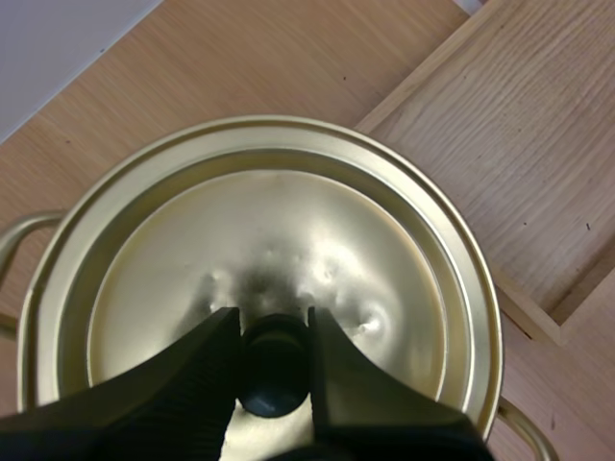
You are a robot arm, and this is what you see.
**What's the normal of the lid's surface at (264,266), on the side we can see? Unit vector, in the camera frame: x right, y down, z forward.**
[0.04, -0.02, -1.00]

